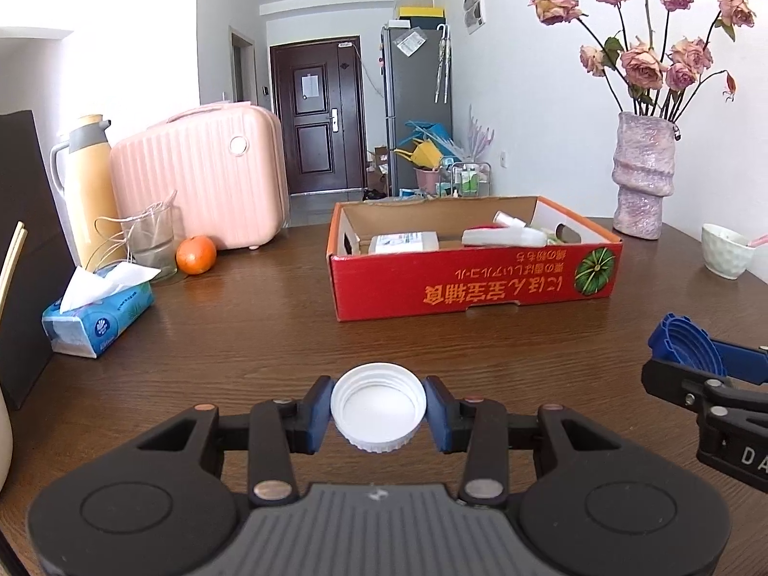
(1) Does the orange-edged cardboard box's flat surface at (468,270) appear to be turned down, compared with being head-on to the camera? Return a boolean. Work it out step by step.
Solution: Normal (right, down, forward): x=0.09, y=0.49, z=-0.87
Result: true
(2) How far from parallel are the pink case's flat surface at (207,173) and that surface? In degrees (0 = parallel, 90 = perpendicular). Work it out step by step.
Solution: Normal (right, down, forward): x=0.12, y=0.45, z=-0.89
Other normal: x=0.09, y=0.49, z=-0.87
Result: 3 degrees
